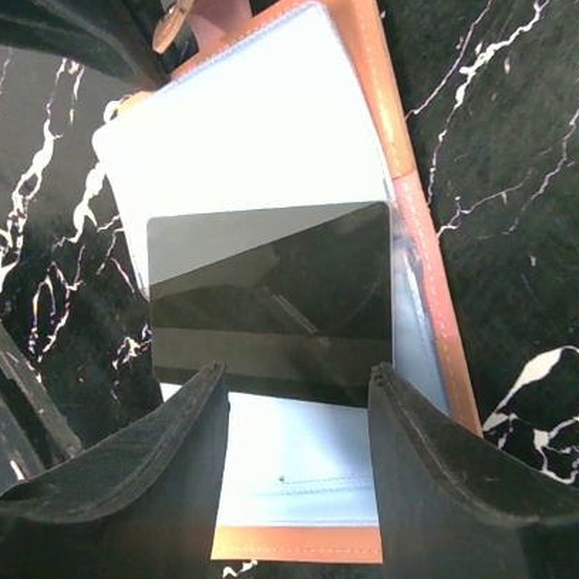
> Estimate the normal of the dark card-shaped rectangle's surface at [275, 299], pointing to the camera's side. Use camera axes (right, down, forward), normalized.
(-0.52, 0.07, -0.85)
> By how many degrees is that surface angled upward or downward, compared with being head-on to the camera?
downward by 5°
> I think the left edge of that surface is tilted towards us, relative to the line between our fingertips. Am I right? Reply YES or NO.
NO
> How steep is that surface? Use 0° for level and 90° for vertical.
4°
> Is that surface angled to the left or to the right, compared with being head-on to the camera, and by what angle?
to the left by 33°
